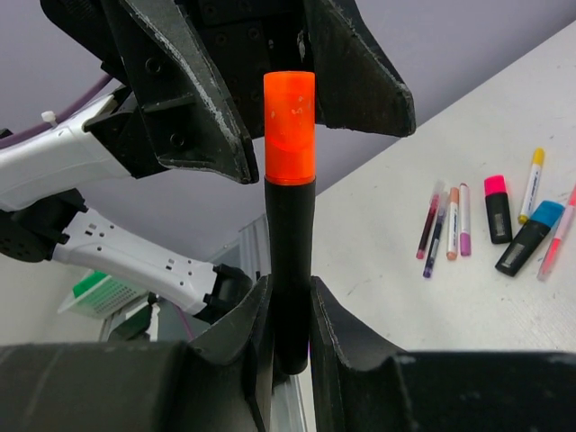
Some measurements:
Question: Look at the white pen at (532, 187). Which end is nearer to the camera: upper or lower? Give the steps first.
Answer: Ends: upper (541, 148); lower (523, 224)
Axis, lower to upper (right, down, forward): [0.46, -0.80, 0.39]
Result: lower

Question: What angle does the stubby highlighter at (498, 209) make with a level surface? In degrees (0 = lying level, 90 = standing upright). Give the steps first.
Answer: Ends: upper (493, 175); lower (503, 243)
Axis, lower to upper (right, down, forward): [0.20, -0.82, 0.53]
Up: [-0.58, -0.58, -0.57]
Result: 3°

